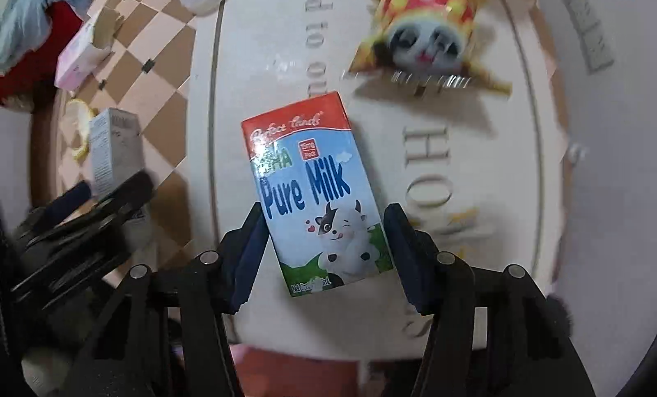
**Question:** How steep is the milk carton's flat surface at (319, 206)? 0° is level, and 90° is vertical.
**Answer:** 12 degrees

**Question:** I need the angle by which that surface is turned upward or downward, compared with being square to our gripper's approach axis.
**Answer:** upward by 28 degrees

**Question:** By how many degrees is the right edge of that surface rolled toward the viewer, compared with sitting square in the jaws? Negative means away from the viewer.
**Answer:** -1

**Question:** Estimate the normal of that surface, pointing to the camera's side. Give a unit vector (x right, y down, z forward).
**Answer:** [0.03, -0.02, -1.00]

